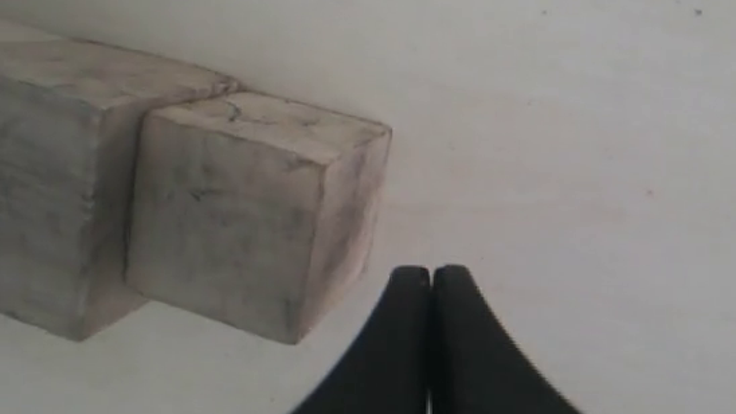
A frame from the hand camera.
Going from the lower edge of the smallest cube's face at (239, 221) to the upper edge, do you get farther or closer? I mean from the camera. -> closer
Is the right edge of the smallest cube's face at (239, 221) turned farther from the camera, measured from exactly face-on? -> no
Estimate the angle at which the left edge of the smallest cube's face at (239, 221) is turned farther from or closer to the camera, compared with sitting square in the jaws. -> farther by 18°
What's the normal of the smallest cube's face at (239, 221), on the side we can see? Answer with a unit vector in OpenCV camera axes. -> x=-0.37, y=0.24, z=-0.90
